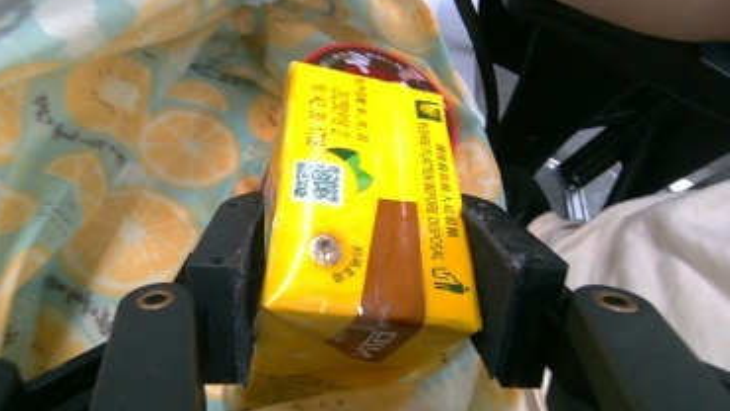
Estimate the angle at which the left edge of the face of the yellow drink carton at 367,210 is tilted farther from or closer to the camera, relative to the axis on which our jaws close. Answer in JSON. {"direction": "closer", "degrees": 13}
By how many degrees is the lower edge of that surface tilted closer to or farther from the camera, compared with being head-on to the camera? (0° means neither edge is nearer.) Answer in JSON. {"direction": "closer", "degrees": 34}
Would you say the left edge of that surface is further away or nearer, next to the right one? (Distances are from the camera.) Nearer.
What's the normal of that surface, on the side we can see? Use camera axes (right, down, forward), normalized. (0.32, -0.54, -0.78)
